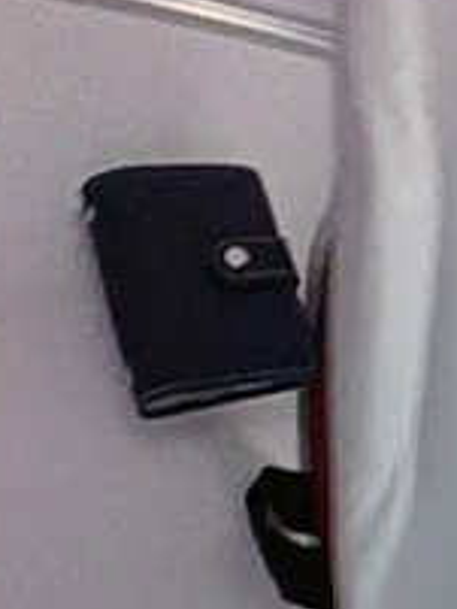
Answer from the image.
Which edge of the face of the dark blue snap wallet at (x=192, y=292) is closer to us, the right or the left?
left
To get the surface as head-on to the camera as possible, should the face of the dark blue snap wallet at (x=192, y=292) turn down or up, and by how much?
turn it down by 35°
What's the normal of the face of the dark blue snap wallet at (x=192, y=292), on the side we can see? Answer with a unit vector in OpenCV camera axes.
[0.26, -0.55, -0.79]
